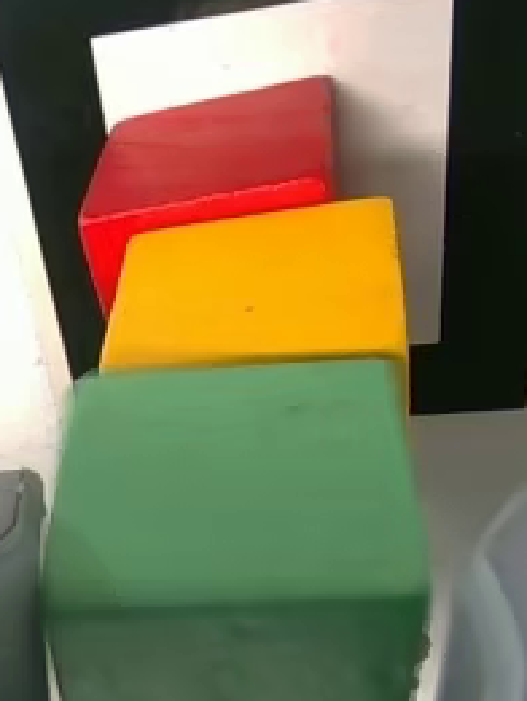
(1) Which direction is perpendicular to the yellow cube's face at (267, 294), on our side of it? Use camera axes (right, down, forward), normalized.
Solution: x=-0.12, y=-0.82, z=-0.55
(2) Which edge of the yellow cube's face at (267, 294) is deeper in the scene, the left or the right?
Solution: the left edge
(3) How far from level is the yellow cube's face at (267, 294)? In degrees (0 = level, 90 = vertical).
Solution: 88°
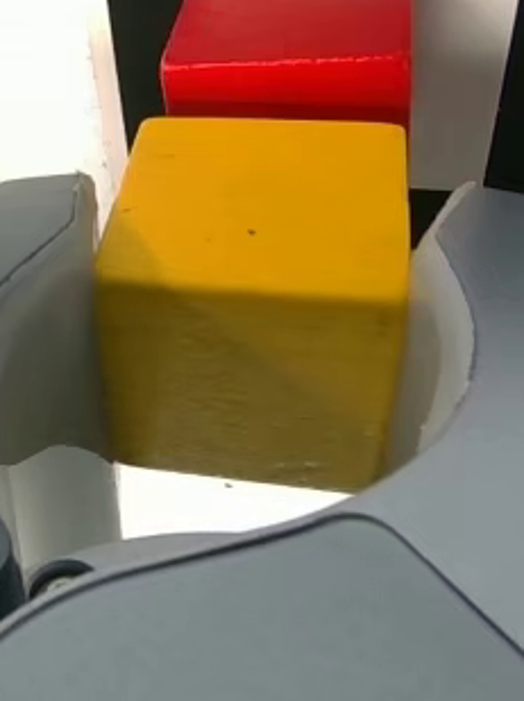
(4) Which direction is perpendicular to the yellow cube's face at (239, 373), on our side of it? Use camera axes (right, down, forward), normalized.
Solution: x=-0.11, y=0.59, z=-0.80
